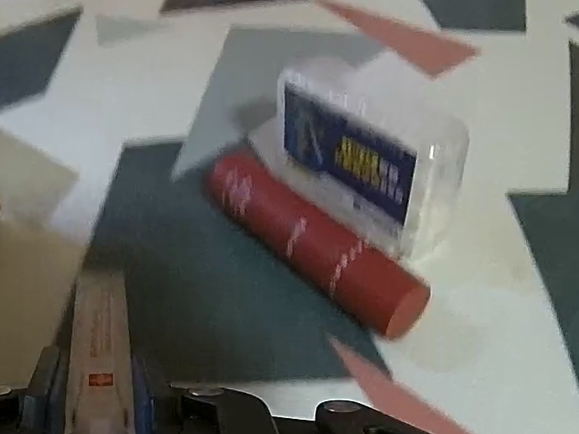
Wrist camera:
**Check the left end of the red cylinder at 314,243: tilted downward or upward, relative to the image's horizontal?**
up

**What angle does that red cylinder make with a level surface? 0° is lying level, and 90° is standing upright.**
2°

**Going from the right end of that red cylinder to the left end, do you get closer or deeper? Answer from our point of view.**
deeper

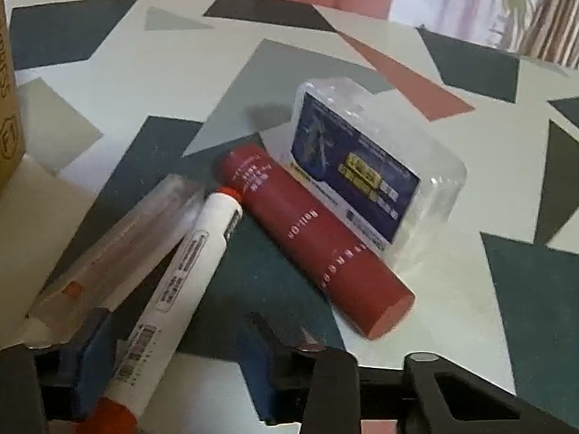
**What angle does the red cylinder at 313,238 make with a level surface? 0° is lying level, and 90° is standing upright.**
2°

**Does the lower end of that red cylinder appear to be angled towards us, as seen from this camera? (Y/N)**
Y

